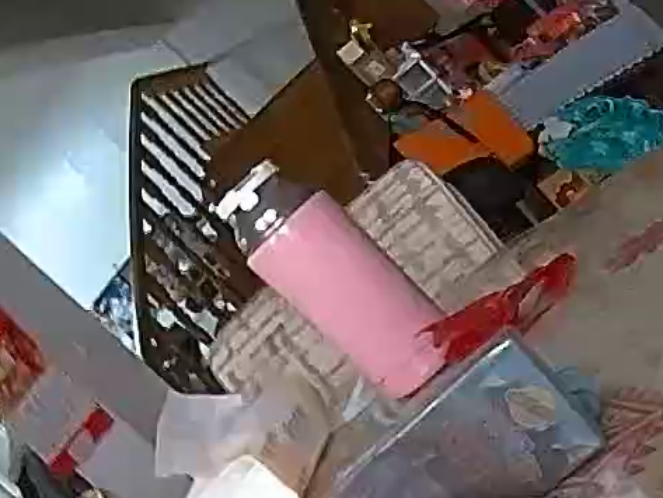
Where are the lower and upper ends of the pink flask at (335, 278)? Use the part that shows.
(425, 382) and (245, 176)
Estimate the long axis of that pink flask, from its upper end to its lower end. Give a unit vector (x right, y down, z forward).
[0.64, 0.76, -0.02]
